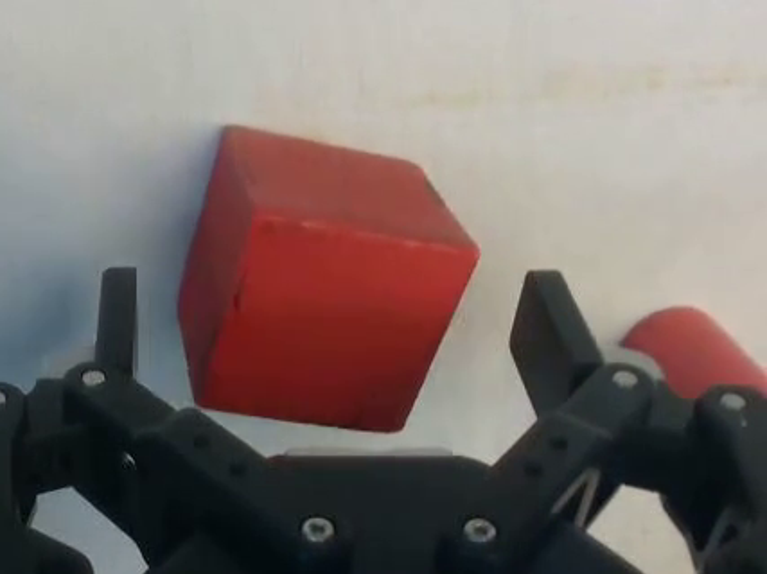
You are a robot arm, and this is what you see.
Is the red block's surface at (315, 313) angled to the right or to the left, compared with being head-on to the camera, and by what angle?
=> right by 13°
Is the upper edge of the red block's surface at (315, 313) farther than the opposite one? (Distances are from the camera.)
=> no
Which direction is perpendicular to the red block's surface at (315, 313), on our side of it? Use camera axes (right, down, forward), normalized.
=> (0.26, 0.44, -0.86)
